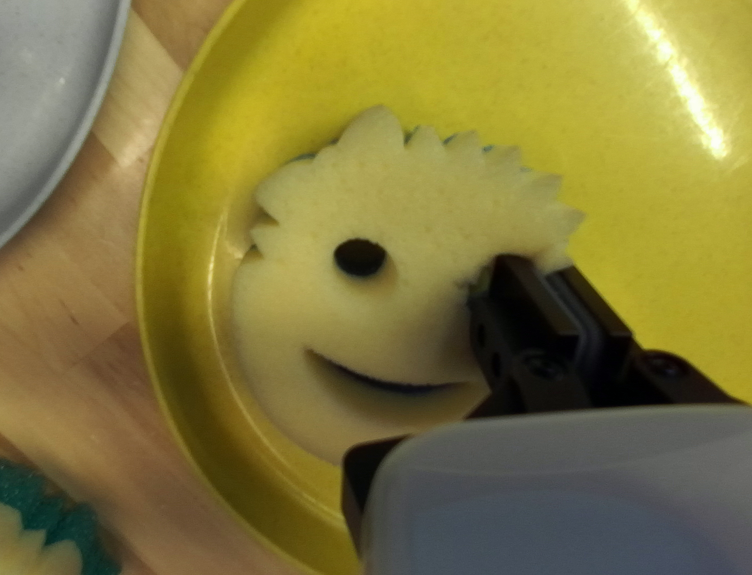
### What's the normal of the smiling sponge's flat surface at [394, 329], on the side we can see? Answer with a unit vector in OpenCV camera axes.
x=0.00, y=0.34, z=-0.94

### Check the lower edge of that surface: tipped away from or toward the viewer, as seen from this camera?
Away.

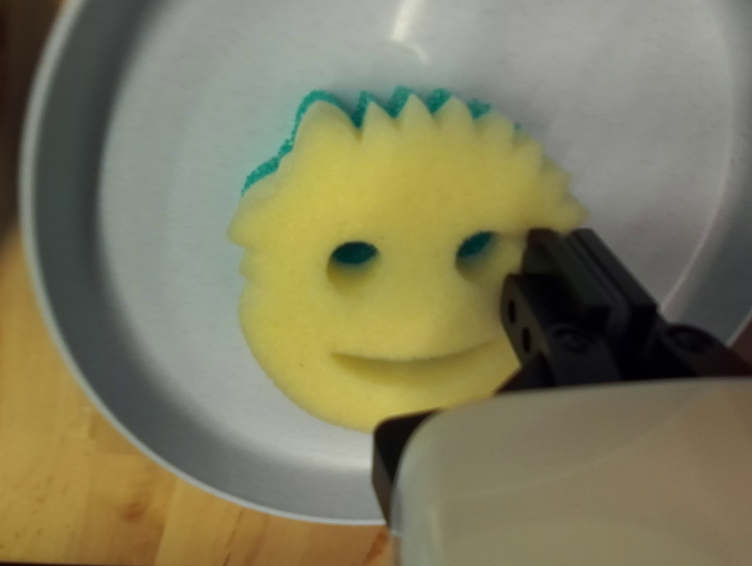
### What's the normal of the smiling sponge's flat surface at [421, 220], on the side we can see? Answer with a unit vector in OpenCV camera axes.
x=0.18, y=0.43, z=-0.88

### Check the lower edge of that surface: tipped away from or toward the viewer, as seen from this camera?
Away.

